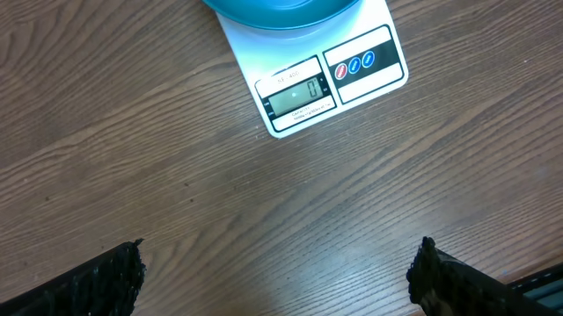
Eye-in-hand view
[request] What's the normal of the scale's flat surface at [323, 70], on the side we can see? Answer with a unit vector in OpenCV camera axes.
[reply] (0.00, 0.21, -0.98)
